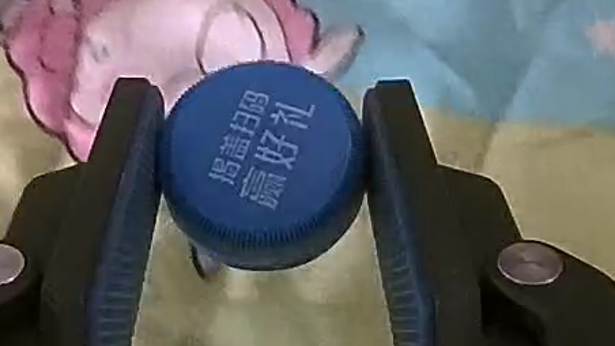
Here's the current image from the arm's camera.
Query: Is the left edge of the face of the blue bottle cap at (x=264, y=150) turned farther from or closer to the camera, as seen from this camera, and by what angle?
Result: 2° farther from the camera
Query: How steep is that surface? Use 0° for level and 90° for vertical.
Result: 6°
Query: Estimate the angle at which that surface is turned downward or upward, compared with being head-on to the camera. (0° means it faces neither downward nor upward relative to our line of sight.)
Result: 20° upward
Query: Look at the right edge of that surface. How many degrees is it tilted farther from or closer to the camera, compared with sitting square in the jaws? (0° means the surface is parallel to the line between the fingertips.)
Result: 2° closer to the camera
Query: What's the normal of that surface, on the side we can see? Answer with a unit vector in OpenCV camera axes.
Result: [0.01, -0.32, -0.95]
